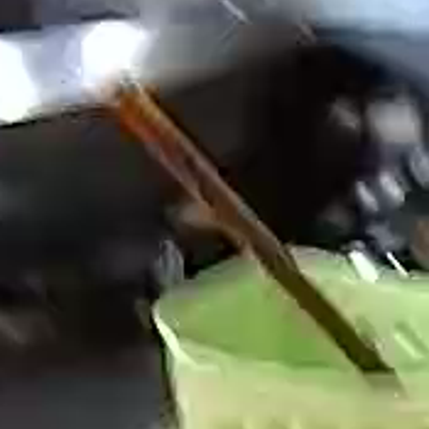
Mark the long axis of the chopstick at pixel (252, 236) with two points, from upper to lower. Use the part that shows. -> (117, 87) and (388, 383)
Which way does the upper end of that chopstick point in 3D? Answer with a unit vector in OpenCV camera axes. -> x=-0.65, y=-0.70, z=-0.31
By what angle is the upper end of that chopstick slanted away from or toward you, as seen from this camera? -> 20° toward me
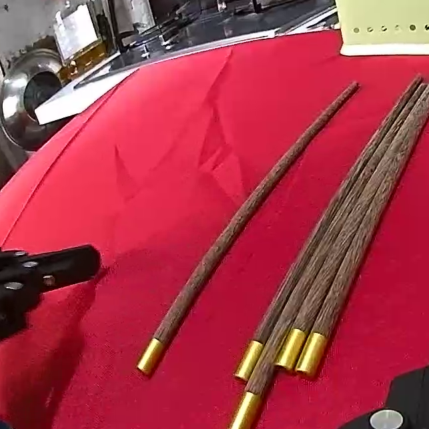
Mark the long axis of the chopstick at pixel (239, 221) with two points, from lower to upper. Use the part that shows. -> (142, 373) and (356, 83)
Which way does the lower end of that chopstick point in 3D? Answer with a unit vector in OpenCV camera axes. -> x=-0.56, y=0.66, z=-0.51
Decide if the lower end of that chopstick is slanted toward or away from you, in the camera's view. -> Toward me
